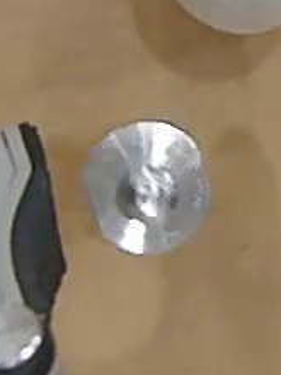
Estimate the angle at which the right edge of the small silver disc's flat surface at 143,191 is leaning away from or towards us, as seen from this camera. 6 deg away from us
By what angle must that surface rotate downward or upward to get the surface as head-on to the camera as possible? turn it 4 deg upward
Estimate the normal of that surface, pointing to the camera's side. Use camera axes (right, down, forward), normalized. (0.11, 0.06, -0.99)
